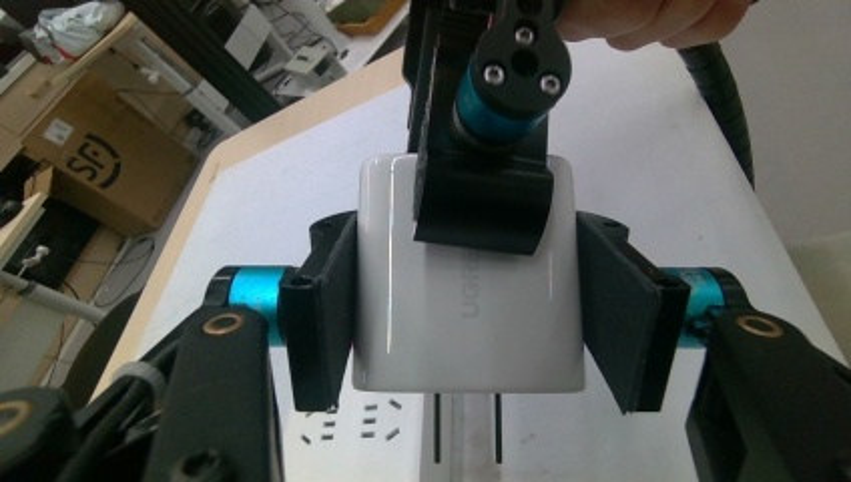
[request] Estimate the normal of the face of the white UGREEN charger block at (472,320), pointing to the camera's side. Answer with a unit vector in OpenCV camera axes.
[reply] (0.01, -0.15, -0.99)
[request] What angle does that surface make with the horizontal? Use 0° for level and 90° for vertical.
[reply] 41°
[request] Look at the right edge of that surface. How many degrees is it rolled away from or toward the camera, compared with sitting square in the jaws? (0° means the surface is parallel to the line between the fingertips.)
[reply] away by 1°
